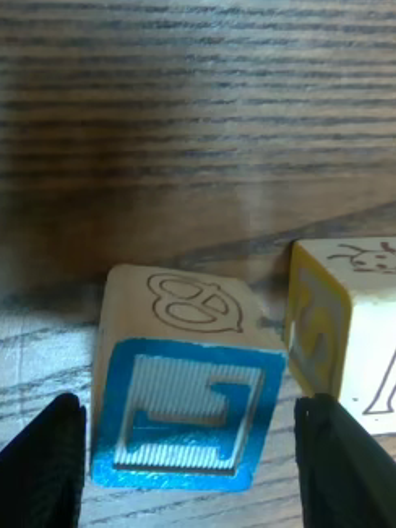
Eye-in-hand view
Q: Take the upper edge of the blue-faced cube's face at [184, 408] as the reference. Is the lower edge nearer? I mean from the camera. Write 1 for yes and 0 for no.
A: 0
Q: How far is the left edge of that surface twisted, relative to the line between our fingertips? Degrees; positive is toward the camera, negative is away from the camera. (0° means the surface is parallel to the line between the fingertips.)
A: 9
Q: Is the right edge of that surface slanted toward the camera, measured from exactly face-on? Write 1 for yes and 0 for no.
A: 0
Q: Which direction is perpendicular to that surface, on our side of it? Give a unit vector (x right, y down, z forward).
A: [0.17, 0.30, -0.94]
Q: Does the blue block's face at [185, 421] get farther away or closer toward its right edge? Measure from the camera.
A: Farther away.
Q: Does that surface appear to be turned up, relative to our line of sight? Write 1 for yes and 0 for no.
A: 0
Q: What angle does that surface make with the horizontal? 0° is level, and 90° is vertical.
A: 5 degrees.
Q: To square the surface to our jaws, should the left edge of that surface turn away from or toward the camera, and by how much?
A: Turn it 9 degrees away from the camera.
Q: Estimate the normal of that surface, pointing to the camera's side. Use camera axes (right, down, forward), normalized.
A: [0.17, 0.30, -0.94]
